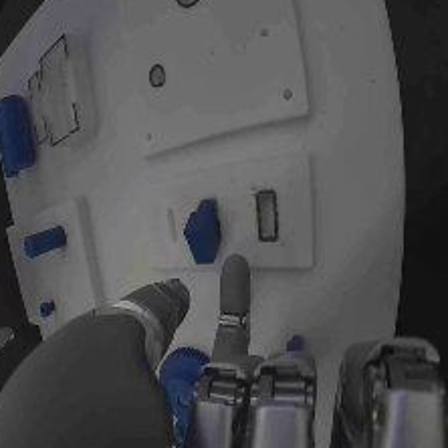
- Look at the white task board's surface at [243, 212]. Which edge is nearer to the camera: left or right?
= the right edge
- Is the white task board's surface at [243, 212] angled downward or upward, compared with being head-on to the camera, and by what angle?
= downward by 5°
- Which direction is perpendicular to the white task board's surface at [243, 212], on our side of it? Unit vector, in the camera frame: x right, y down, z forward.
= [-0.32, 0.12, -0.94]
